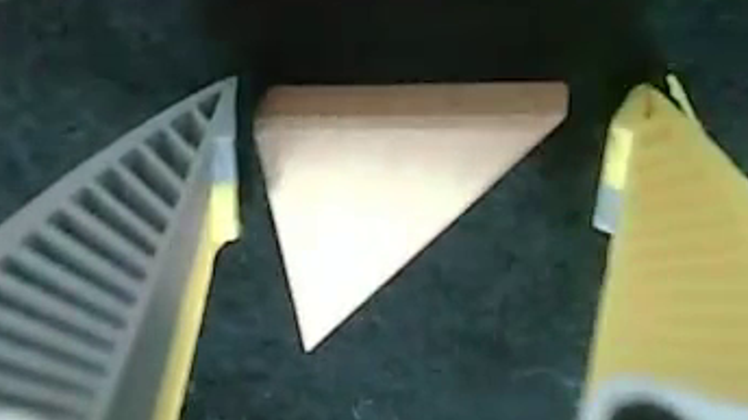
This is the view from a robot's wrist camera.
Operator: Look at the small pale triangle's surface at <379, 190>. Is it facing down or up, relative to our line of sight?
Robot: Down.
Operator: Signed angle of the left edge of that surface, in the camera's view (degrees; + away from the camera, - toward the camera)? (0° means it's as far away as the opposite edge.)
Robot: 5
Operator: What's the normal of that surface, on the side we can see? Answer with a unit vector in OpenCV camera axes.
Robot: x=-0.07, y=0.61, z=-0.79
